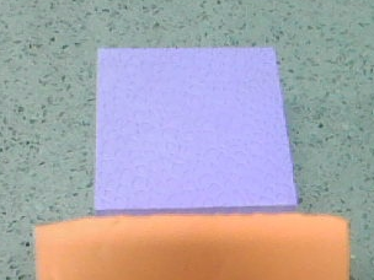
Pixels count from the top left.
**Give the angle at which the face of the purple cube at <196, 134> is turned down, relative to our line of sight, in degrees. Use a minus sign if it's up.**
-34

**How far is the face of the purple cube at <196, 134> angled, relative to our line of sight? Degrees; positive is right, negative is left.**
2

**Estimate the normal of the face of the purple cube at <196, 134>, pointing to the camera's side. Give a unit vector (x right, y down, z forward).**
[0.02, -0.55, -0.83]

